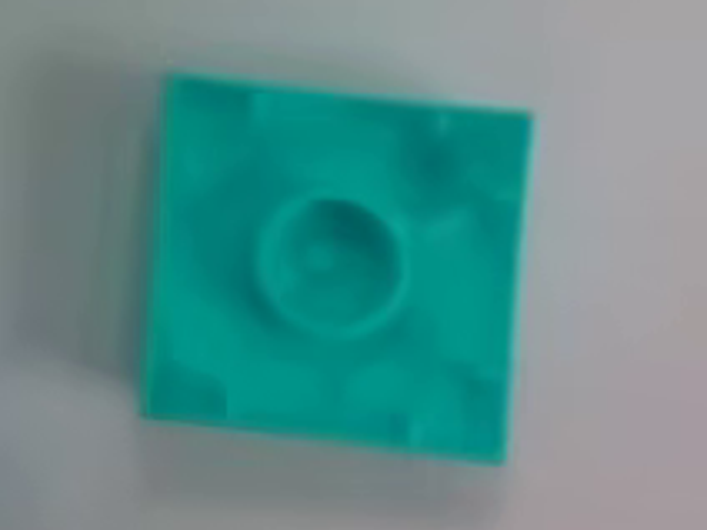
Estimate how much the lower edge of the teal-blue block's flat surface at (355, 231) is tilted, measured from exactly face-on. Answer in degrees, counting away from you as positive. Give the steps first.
Normal (right, down, forward): x=0.17, y=0.12, z=-0.98
Result: 6
